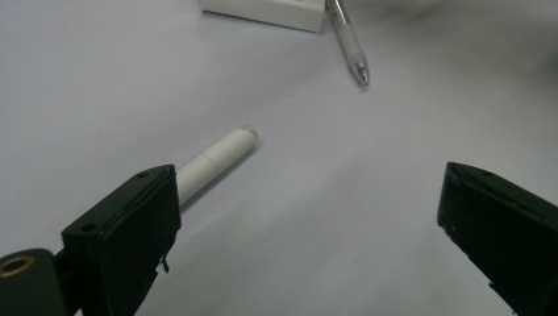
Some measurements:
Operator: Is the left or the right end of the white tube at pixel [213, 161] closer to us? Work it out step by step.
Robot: Ends: left [170, 194]; right [254, 130]
Axis, right to left (right, down, forward): (-0.68, 0.58, -0.45)
Result: Left.
